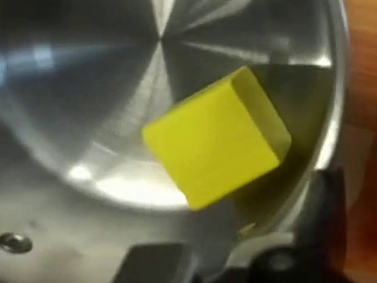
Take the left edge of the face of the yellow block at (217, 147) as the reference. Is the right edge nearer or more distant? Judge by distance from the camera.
nearer
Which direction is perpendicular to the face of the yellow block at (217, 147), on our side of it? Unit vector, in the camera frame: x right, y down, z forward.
x=-0.43, y=-0.02, z=-0.90
